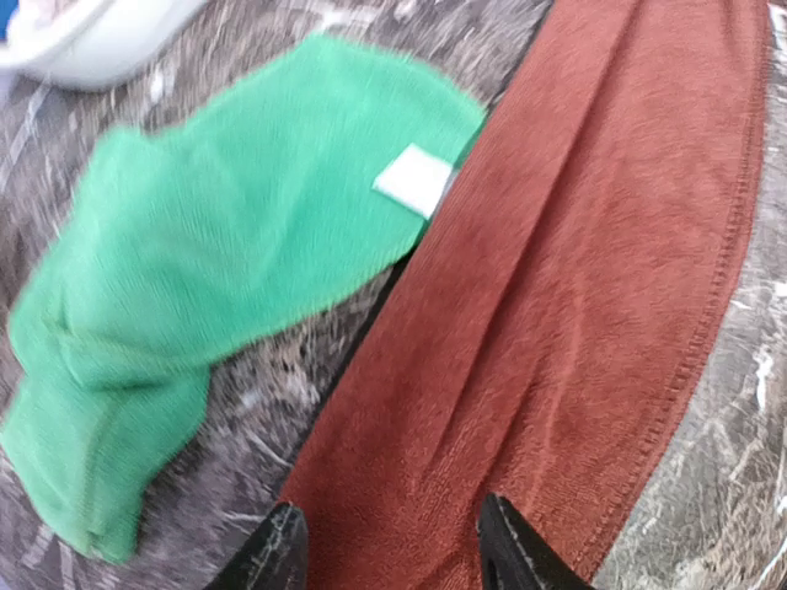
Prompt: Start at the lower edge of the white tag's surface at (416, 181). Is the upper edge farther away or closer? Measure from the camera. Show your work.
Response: Normal (right, down, forward): x=-0.13, y=-0.21, z=-0.97
Result: Farther away

